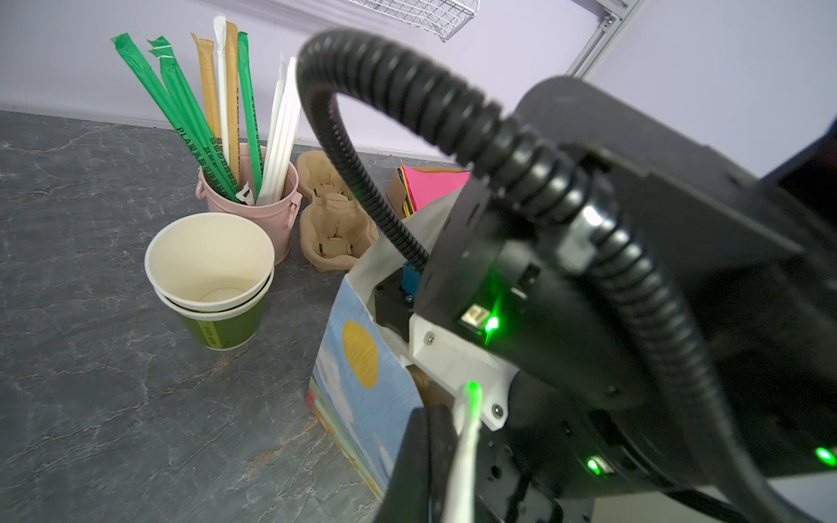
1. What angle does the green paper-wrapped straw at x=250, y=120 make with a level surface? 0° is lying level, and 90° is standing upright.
58 degrees
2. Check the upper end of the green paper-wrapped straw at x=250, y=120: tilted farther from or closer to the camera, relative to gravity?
farther
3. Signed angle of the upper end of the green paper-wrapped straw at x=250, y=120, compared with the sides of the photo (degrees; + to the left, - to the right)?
7
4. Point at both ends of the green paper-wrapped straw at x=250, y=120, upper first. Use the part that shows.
x=239, y=31 and x=260, y=194
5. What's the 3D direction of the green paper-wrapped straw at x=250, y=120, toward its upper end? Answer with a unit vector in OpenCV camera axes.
(0.08, -0.90, -0.42)
